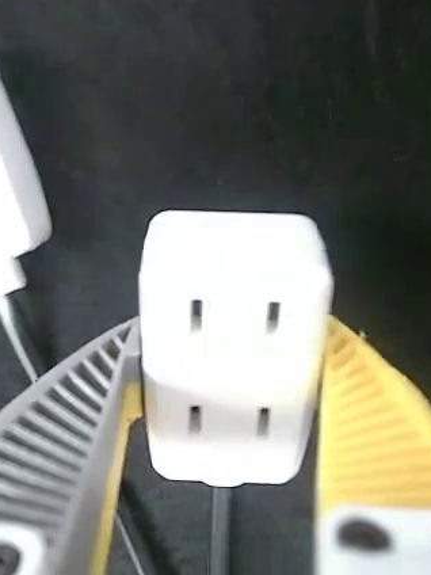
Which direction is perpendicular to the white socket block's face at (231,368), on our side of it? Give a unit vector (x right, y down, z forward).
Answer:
(-0.02, 0.53, -0.85)
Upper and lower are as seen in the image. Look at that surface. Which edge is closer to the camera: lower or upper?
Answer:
the upper edge
